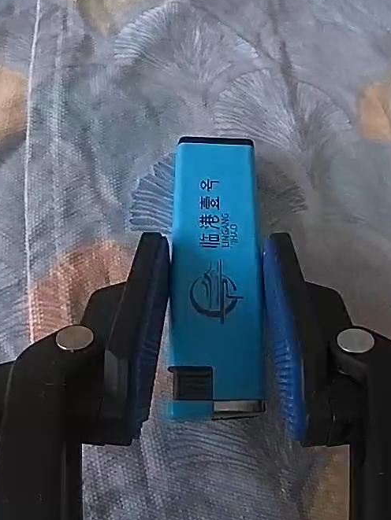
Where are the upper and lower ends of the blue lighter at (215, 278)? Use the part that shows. (212, 137) and (218, 419)
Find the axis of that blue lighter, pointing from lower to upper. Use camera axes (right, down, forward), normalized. x=0.00, y=-0.91, z=0.42
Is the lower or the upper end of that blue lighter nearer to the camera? Lower.
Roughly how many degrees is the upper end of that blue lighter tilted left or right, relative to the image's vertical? 1 deg left.
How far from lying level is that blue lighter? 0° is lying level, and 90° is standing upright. 3 deg.
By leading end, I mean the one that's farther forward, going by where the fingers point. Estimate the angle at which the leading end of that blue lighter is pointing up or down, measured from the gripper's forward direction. 34 deg up.
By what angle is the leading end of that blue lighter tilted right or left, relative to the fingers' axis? 1 deg left.
